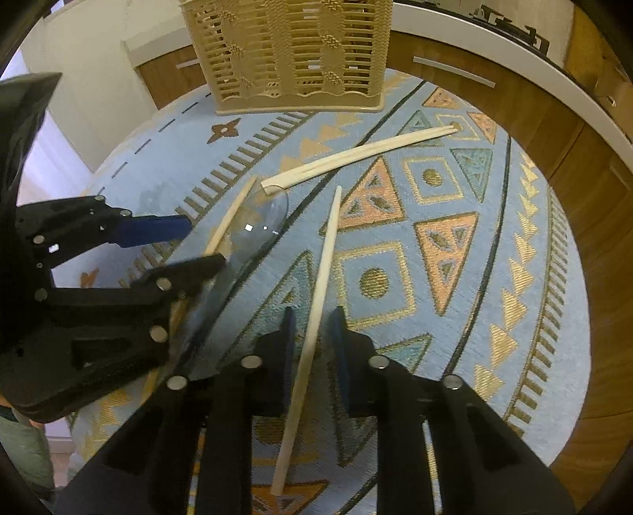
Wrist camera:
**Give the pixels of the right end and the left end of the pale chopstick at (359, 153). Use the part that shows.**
(456, 127) and (263, 189)

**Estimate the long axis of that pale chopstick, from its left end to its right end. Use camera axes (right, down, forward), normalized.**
[0.89, -0.42, 0.14]

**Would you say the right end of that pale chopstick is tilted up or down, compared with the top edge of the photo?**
Up

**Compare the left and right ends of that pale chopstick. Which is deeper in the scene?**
Right

